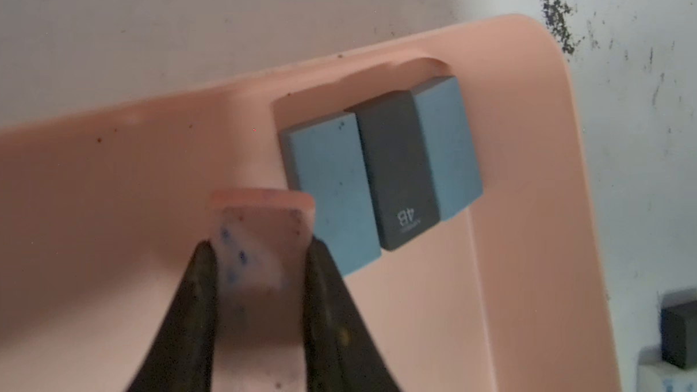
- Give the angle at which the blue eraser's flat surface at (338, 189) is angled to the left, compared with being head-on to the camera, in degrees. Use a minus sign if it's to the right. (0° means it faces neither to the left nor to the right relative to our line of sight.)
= -35
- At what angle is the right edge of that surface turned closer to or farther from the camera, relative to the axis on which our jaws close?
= 23° farther.
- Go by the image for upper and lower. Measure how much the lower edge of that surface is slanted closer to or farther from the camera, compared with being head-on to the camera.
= 16° farther.
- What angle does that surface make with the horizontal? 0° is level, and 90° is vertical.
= 1°.
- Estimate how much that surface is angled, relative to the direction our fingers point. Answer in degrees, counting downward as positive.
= -31
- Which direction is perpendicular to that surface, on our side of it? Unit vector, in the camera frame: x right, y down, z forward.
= x=0.58, y=0.24, z=-0.78
